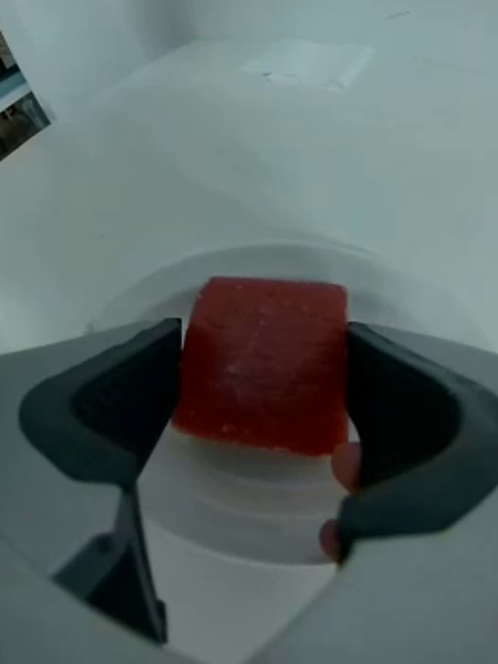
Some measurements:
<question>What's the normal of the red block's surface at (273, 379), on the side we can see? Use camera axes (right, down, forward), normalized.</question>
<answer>[-0.08, 0.09, -0.99]</answer>
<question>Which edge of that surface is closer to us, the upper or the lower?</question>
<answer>The upper edge</answer>
